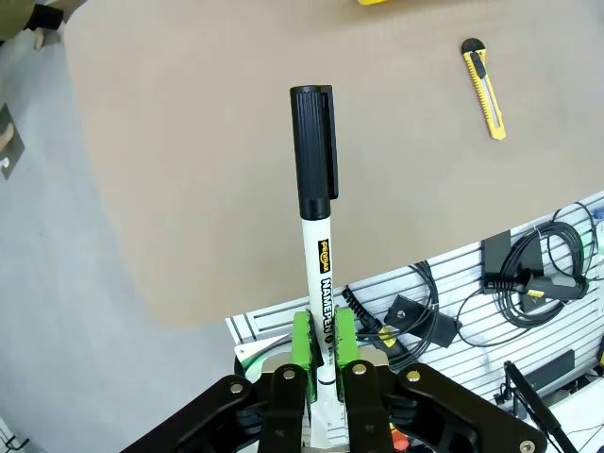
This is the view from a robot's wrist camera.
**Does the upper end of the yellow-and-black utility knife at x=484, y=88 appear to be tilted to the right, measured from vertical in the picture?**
No

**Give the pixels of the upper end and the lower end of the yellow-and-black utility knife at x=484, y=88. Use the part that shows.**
x=467, y=39 and x=499, y=139

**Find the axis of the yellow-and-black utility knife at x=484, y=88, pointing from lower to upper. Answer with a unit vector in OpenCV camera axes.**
x=-0.32, y=-0.93, z=-0.19

